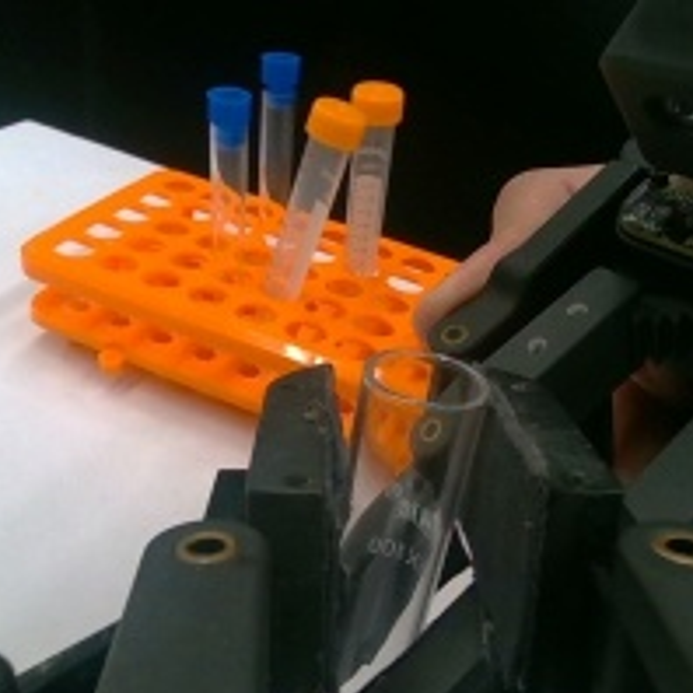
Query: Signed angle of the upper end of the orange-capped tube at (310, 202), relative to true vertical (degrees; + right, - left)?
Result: 8
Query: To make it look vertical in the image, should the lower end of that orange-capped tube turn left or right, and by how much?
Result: turn it 18° right
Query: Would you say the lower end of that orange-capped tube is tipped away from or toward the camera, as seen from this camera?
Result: away
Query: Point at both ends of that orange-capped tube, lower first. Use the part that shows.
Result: (280, 296) and (343, 101)
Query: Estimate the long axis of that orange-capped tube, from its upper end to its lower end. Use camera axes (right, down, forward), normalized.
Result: [-0.31, 0.76, 0.57]
